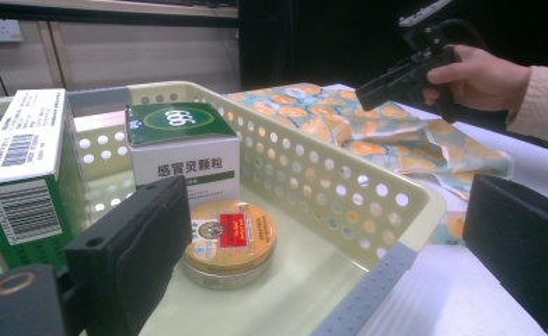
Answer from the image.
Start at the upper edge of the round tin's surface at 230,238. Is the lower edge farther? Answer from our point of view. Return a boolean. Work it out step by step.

Normal (right, down, forward): [0.09, -0.84, -0.54]
Result: false

